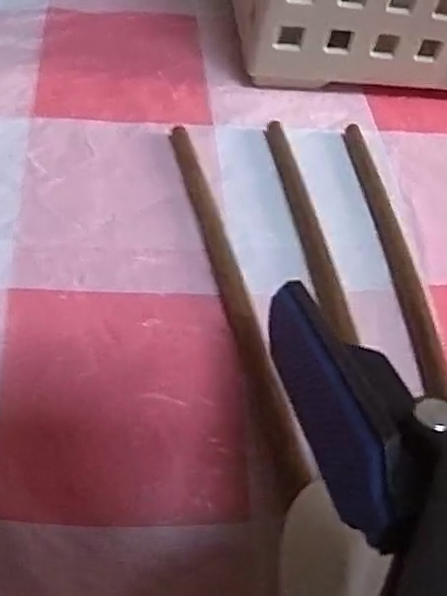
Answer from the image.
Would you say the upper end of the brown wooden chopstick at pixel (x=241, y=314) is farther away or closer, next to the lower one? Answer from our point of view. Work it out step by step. Ends: upper (x=177, y=127); lower (x=298, y=501)
Axis, lower to upper (right, down, forward): [-0.29, -0.88, 0.38]
Result: Farther away.
